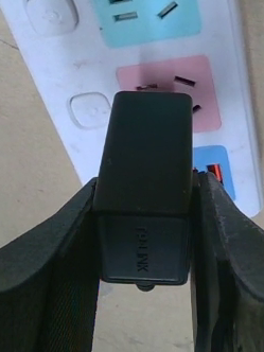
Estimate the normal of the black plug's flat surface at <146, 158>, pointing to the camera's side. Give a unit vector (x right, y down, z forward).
x=-0.05, y=-0.68, z=-0.73
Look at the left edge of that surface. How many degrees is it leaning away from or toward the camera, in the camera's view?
Away from the camera by 3 degrees.
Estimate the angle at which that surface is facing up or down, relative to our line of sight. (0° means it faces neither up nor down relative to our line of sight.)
Up by 45 degrees.
